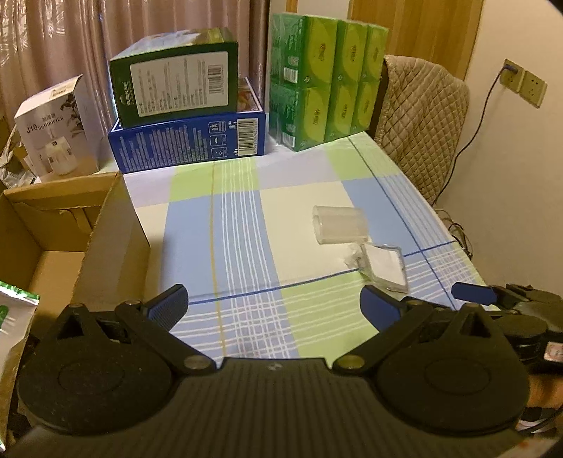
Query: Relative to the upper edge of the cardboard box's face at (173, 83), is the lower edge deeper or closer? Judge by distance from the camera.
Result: deeper
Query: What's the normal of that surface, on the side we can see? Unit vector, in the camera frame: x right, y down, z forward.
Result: x=0.24, y=0.75, z=-0.61
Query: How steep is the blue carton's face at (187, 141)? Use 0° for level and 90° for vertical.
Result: 89 deg
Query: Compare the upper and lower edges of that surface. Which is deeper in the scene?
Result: lower
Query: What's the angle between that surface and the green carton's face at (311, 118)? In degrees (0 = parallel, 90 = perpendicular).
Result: 21 deg
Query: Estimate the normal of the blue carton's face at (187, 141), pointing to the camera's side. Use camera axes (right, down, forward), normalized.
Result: x=0.25, y=0.74, z=-0.63
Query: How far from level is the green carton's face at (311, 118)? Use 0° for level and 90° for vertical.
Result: 87 deg
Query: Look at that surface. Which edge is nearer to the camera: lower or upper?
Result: upper
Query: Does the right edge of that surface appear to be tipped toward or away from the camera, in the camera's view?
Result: away
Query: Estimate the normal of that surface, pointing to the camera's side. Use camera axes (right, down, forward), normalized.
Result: x=0.58, y=0.61, z=-0.54
